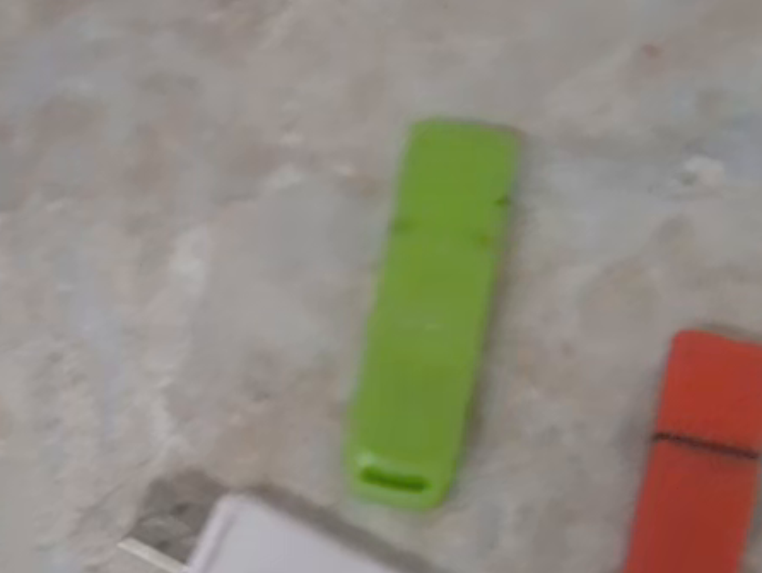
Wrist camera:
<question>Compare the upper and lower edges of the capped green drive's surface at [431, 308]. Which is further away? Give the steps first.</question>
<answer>Normal (right, down, forward): (-0.04, -0.42, -0.91)
Result: upper</answer>
